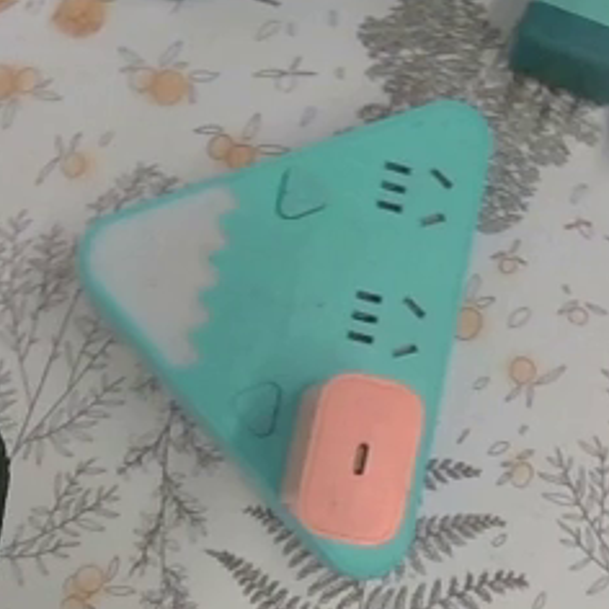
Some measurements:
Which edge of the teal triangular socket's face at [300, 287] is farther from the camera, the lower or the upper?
The upper edge
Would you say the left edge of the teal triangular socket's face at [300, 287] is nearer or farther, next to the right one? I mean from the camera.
Nearer
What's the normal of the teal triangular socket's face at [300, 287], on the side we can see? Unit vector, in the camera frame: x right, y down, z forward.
[0.15, -0.16, -0.98]
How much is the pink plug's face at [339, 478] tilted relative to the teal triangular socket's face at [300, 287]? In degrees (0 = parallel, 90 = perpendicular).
5 degrees
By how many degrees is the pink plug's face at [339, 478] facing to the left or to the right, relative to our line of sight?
5 degrees to the right
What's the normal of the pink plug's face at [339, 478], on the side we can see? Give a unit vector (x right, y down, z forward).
[0.06, -0.14, -0.99]
